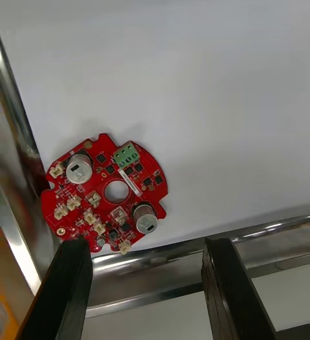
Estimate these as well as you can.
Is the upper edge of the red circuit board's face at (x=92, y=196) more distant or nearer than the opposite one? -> nearer
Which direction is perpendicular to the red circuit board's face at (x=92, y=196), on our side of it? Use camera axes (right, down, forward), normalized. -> [0.27, 0.35, -0.90]
